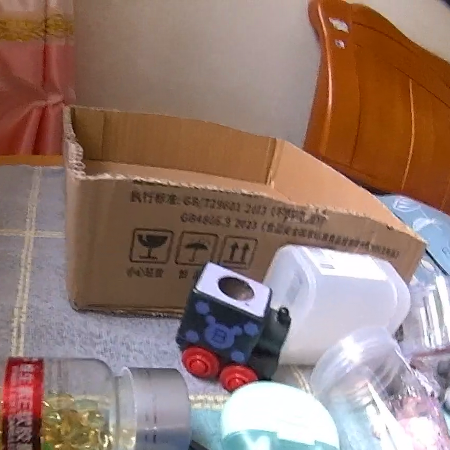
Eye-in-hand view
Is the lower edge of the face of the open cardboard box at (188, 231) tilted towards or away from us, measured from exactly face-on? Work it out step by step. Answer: Normal (right, down, forward): x=0.37, y=0.47, z=-0.80
Result: away from us
